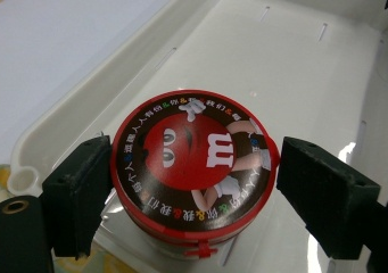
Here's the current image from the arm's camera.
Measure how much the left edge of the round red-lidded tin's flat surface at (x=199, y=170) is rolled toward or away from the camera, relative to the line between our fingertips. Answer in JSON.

{"direction": "away", "degrees": 1}

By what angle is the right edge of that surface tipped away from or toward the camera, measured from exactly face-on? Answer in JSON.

{"direction": "away", "degrees": 5}

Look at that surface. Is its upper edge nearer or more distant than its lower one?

More distant.

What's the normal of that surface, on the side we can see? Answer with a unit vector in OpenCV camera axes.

x=0.06, y=-0.49, z=-0.87

